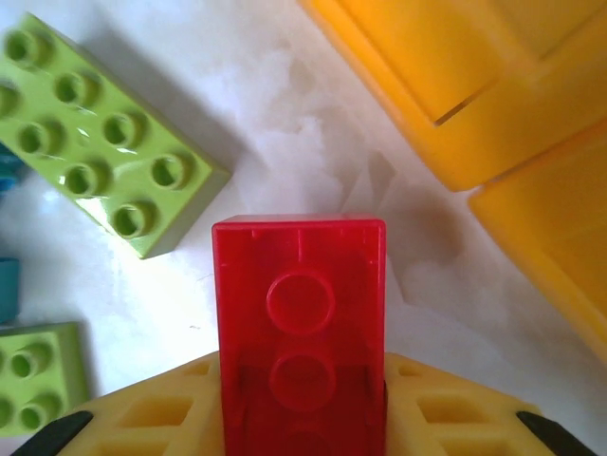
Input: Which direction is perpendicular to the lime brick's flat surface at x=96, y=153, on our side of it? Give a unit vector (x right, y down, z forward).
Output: x=-0.04, y=0.04, z=-1.00
